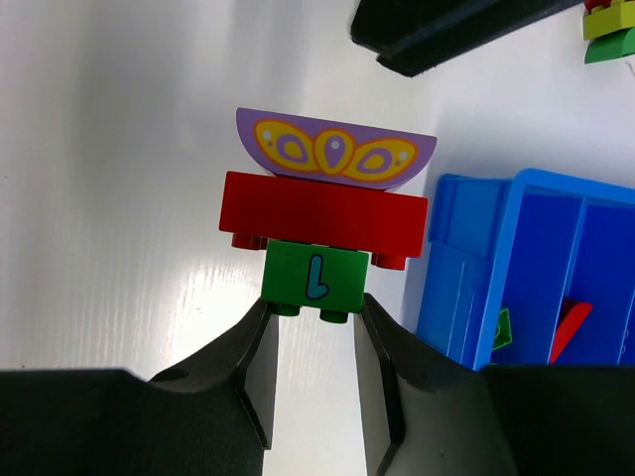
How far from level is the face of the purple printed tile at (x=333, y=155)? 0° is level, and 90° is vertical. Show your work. Normal (right, down, forward): (0.00, 0.00, -1.00)
Up: (0.32, 0.15, -0.93)
Result: 21 degrees.
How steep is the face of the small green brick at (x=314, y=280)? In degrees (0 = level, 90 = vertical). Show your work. Normal (right, down, forward): (-0.01, 0.01, -1.00)
Up: (0.32, 0.15, -0.93)
Result: 21 degrees.
